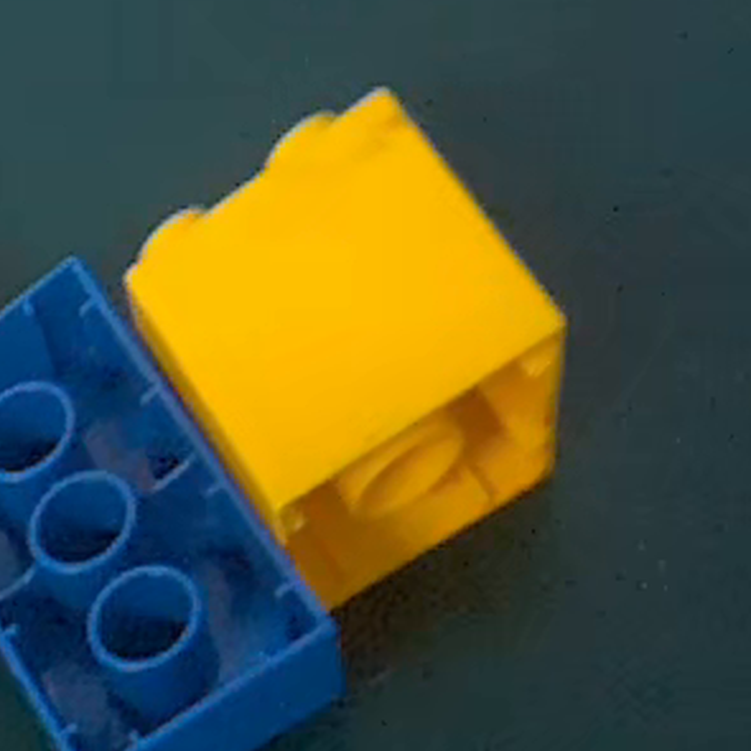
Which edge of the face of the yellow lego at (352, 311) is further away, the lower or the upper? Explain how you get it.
Normal (right, down, forward): (-0.10, -0.50, -0.86)
Result: Upper

